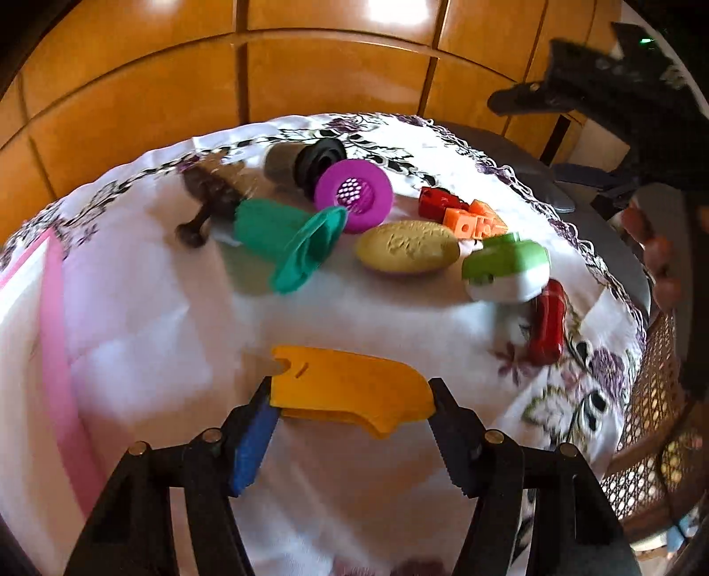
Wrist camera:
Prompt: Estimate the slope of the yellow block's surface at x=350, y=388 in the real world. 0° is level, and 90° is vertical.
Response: 9°

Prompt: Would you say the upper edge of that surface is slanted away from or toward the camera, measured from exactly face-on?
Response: away

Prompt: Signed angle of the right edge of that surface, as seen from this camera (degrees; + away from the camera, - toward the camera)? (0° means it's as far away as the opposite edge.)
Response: 1

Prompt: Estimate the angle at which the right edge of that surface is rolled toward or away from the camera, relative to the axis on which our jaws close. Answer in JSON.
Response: {"direction": "none", "degrees": 0}

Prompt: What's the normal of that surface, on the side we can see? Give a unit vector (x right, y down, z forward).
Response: (0.02, -0.71, -0.71)

